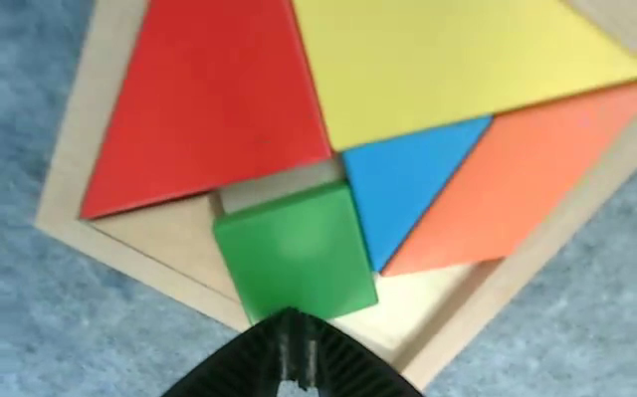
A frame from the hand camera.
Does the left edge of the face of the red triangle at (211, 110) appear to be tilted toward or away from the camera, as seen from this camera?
Away.
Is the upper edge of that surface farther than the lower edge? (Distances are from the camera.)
No.
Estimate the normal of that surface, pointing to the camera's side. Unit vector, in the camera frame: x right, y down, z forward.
x=-0.12, y=0.34, z=-0.93
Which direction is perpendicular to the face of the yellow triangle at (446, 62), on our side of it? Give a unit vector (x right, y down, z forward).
x=-0.10, y=0.33, z=-0.94
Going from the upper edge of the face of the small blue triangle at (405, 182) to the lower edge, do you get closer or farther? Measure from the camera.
Farther.
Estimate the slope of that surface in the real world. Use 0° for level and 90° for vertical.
2°.
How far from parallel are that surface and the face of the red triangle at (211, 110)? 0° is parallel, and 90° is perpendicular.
3°.
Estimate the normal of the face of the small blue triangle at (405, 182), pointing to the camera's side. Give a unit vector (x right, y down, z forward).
x=-0.11, y=0.40, z=-0.91
